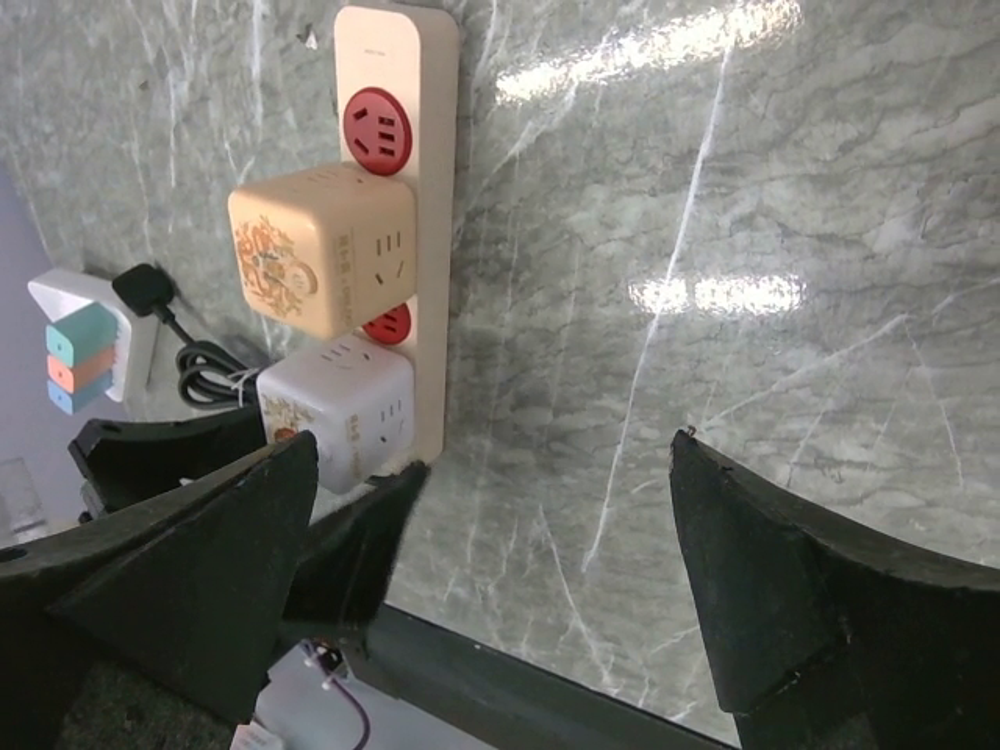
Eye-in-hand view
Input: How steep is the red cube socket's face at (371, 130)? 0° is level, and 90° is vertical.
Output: 4°
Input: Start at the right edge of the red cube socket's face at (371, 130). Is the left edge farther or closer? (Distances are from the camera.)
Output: farther
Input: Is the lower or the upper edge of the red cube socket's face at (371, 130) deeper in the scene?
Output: lower
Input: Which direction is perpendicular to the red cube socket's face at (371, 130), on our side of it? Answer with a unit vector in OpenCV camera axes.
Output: [-0.51, 0.44, -0.74]
